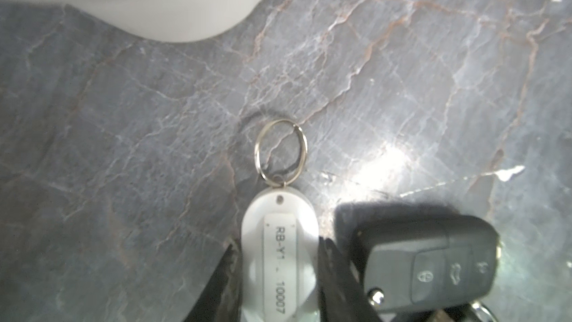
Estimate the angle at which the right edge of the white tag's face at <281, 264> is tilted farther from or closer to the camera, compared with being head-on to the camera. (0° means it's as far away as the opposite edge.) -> 3° farther
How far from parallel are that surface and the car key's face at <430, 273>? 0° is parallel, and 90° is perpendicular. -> 9°
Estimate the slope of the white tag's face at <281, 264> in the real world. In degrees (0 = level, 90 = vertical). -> 6°
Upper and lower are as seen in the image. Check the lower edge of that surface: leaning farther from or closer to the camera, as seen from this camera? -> farther
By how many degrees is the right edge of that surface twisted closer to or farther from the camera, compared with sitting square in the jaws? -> 2° farther
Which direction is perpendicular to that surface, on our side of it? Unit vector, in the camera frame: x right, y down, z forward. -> x=0.06, y=0.13, z=-0.99
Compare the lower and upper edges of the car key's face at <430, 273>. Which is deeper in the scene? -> lower
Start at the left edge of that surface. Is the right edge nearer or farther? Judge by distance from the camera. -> farther
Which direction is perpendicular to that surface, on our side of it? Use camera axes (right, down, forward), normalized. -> x=0.19, y=0.21, z=-0.96
